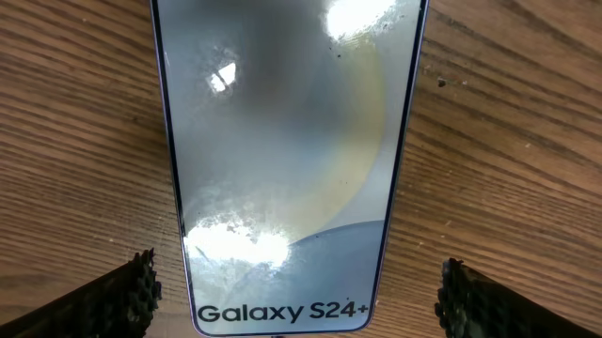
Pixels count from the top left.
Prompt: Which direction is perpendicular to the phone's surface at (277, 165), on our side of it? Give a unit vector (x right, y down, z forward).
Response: [0.07, 0.37, -0.93]

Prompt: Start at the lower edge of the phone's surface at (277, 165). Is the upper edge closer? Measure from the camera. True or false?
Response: True.

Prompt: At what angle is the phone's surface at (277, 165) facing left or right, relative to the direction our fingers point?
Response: 4° right.

